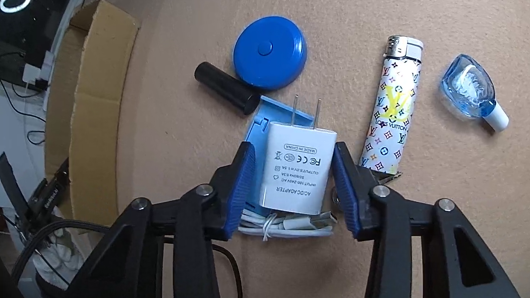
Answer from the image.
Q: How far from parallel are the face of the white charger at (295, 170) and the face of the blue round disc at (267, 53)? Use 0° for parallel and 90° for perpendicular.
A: 11°
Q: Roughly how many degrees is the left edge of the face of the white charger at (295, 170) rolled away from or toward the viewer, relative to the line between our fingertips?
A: away from the viewer by 6°
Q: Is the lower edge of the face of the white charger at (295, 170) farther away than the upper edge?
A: yes
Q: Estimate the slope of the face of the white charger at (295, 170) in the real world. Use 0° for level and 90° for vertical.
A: 12°
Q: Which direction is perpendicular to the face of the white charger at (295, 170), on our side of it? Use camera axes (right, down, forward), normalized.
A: (-0.22, 0.15, -0.97)
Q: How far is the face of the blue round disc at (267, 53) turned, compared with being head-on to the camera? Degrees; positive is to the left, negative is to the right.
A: 23
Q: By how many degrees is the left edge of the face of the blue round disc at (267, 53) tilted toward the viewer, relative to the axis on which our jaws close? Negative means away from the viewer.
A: -16
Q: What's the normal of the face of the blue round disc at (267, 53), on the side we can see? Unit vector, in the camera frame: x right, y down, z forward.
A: (-0.38, 0.07, -0.92)
